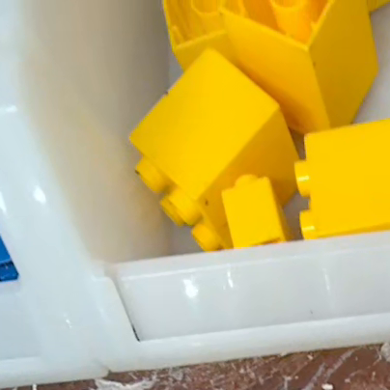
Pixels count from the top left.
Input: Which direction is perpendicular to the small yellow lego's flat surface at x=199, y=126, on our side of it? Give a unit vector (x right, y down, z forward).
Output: [-0.38, -0.55, -0.75]
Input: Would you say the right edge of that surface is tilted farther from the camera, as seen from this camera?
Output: no
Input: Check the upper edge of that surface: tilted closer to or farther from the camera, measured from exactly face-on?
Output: farther
